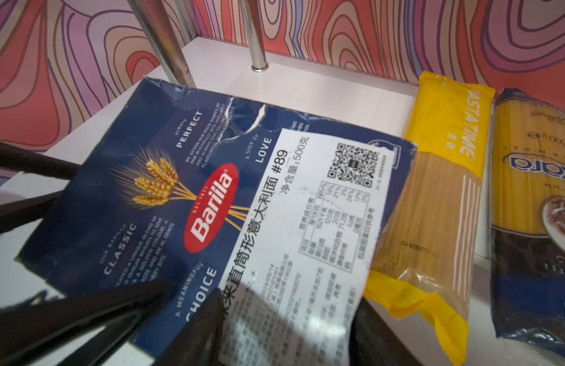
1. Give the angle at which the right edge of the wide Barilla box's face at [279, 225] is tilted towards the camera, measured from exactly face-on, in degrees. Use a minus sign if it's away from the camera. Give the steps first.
Normal (right, down, forward): (-0.22, -0.43, -0.87)
Result: 14
